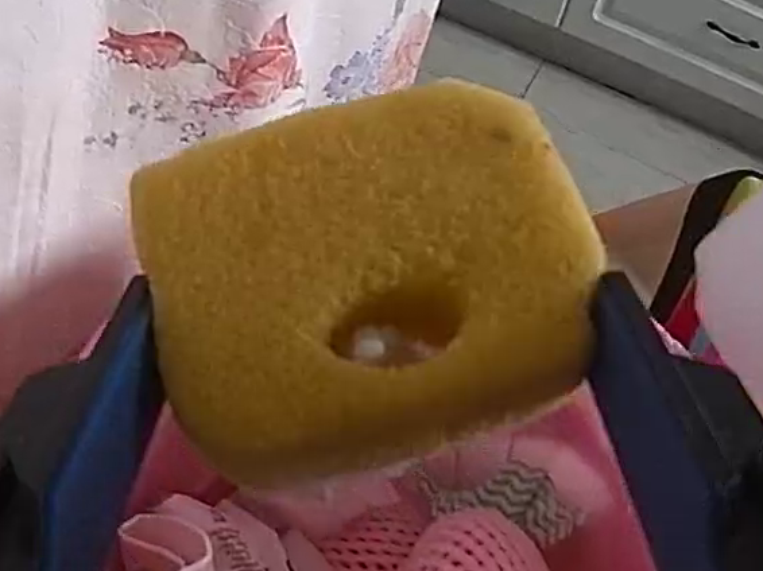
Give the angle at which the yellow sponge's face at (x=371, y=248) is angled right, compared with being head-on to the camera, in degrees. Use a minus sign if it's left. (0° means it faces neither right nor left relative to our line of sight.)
3

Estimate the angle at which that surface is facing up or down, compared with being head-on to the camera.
25 degrees up.

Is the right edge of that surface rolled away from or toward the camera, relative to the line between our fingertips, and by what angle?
2 degrees away from the camera.

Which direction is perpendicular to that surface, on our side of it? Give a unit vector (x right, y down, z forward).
(0.06, -0.38, -0.93)

